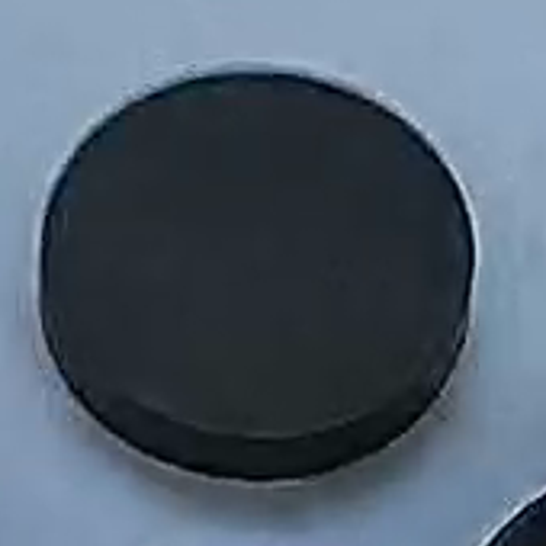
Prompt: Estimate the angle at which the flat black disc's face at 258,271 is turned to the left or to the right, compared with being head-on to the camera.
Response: Right by 3 degrees.

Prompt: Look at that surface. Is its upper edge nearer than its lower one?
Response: Nope.

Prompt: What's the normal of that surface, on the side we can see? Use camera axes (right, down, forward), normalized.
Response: [0.05, -0.44, -0.90]

